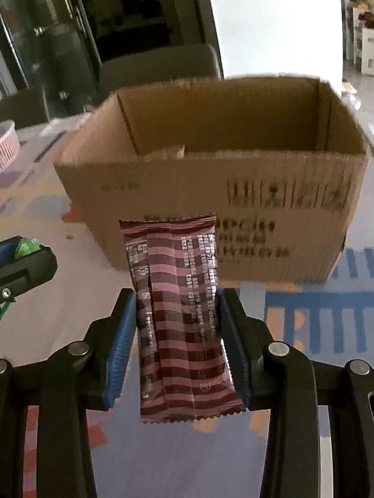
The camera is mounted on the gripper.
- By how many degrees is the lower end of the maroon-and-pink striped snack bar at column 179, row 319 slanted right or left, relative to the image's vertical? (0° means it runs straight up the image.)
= 6° right
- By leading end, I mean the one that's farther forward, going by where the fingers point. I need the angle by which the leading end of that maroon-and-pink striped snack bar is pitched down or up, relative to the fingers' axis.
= 56° up
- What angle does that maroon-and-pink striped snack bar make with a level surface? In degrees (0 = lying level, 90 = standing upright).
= 26°
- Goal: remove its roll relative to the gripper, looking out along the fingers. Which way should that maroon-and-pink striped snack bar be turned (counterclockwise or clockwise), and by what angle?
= turn it 7° clockwise
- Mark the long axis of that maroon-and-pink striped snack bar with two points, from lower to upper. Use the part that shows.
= column 189, row 421 and column 169, row 215
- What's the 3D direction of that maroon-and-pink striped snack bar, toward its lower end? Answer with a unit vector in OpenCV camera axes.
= [0.11, 0.97, -0.23]
